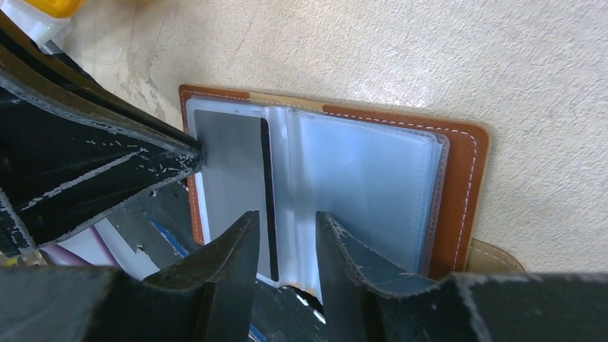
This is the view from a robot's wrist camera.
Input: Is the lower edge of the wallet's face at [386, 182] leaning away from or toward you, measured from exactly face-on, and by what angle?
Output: 20° away from me
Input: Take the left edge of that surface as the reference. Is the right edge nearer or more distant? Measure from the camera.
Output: nearer
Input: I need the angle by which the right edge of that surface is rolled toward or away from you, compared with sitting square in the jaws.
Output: 34° toward me
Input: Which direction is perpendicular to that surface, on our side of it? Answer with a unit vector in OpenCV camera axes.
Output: [-0.53, 0.30, -0.79]
